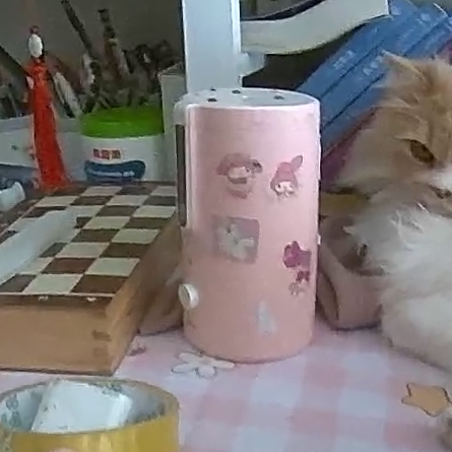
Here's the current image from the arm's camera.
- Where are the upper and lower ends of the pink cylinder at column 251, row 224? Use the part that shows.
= column 253, row 87 and column 248, row 363
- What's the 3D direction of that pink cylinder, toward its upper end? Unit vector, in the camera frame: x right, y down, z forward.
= [0.01, -0.95, -0.30]
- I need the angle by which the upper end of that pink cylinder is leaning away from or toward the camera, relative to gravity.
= 1 degree away
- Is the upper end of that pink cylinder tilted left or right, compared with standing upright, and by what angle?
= 1 degree right
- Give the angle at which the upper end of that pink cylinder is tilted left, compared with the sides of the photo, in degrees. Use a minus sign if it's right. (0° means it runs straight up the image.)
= -1
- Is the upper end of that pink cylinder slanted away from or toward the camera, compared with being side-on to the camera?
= toward
